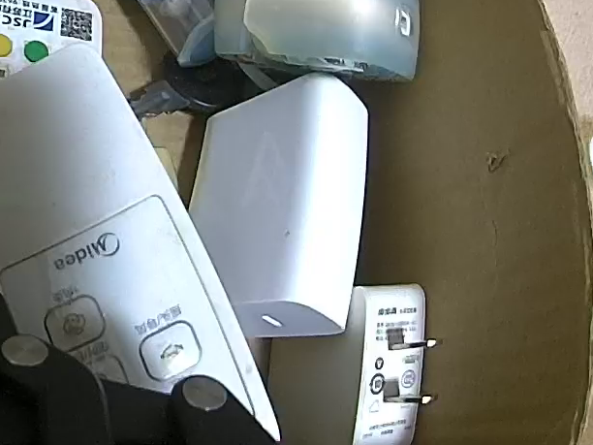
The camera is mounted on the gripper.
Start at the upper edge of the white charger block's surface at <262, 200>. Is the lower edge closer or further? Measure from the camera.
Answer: Closer.
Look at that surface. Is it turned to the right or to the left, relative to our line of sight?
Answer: Left.
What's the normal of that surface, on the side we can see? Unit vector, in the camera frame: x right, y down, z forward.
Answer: (-0.58, -0.35, -0.74)
